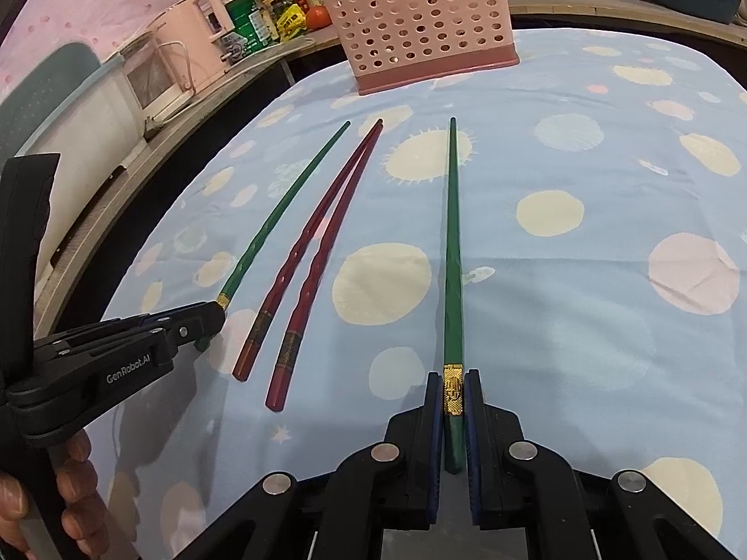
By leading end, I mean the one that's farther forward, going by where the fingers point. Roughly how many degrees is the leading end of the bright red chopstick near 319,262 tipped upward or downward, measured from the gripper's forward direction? Upward by 41 degrees.
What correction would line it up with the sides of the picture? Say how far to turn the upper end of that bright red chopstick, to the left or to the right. Turn it to the left by 21 degrees.
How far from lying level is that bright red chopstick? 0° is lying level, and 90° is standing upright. 0 degrees.
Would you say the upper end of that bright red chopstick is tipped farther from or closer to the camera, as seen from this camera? Farther from the camera.
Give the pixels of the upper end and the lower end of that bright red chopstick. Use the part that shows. 383,121 and 272,410
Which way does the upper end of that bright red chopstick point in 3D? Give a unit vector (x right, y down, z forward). x=0.21, y=-0.80, z=0.56
